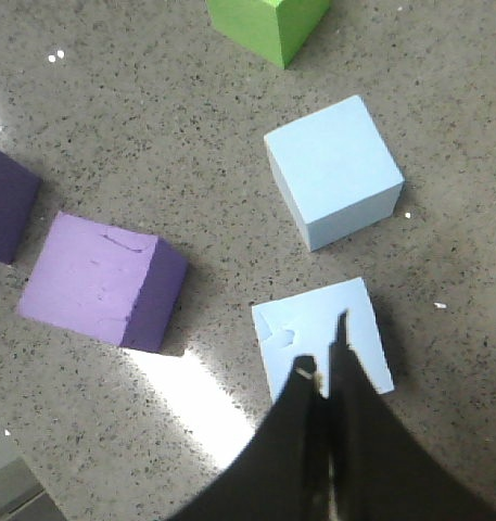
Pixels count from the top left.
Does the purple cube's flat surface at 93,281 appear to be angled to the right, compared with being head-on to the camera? No
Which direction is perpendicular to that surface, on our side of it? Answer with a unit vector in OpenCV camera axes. (-0.14, -0.22, -0.97)
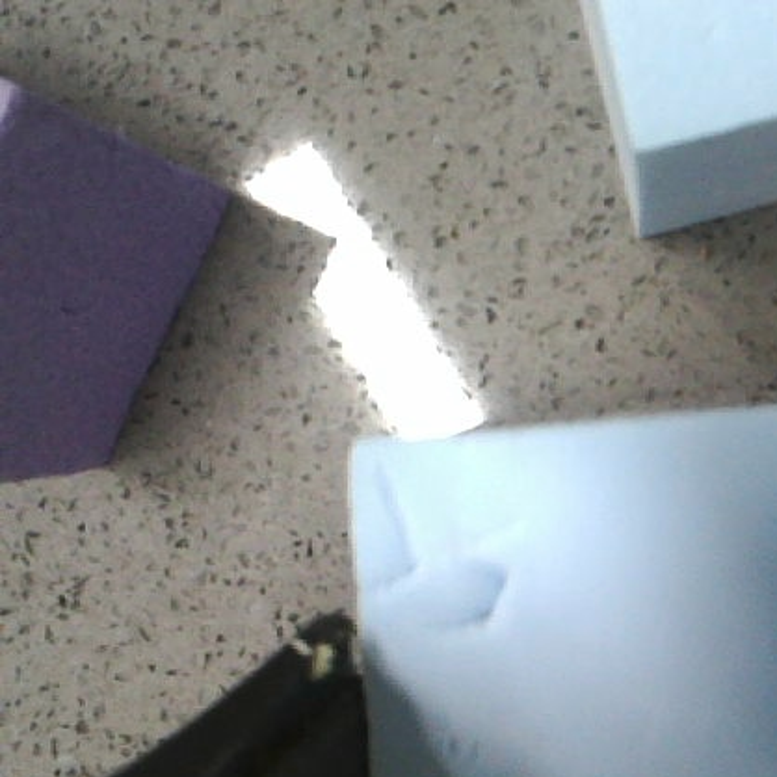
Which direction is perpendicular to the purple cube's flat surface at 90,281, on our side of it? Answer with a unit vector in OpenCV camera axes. (0.85, 0.45, -0.25)
